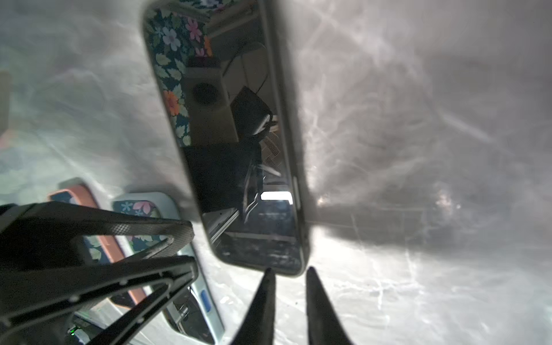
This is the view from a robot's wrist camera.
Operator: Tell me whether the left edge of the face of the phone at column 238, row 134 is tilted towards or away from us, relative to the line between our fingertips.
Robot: Away
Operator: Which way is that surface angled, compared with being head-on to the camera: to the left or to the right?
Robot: Left
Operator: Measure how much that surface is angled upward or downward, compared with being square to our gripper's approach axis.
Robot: Up by 10°
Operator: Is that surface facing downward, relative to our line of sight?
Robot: Yes
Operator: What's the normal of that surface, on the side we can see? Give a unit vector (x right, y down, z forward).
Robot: [-0.41, 0.29, -0.86]
